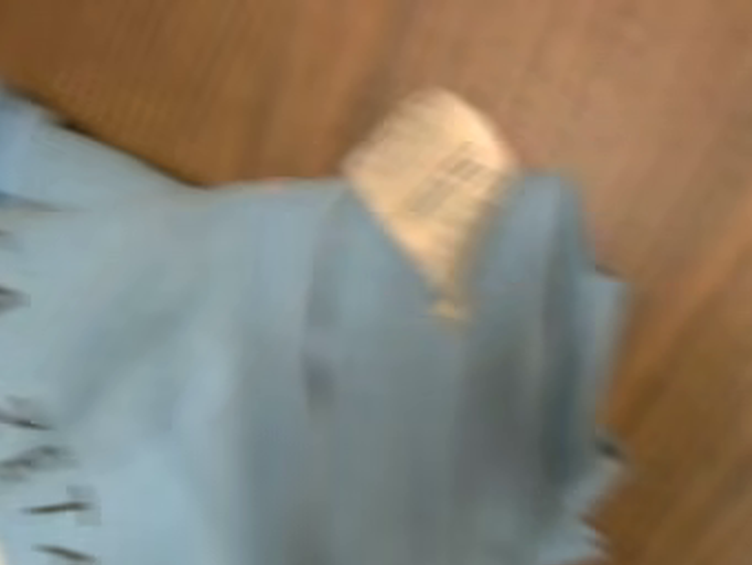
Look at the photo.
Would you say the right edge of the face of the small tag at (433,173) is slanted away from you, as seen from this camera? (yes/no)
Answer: No.
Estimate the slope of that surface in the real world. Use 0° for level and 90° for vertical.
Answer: 3°.
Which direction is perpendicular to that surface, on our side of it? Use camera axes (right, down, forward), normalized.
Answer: (-0.34, -0.06, -0.94)
